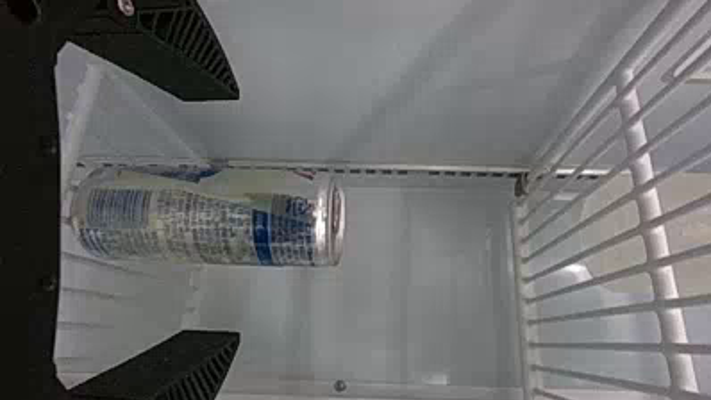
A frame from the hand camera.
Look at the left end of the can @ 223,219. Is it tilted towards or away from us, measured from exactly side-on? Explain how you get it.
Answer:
Ends: left 71,211; right 343,226
Axis, right to left (right, down, forward): [-0.99, -0.05, 0.11]
Result: Away from us.
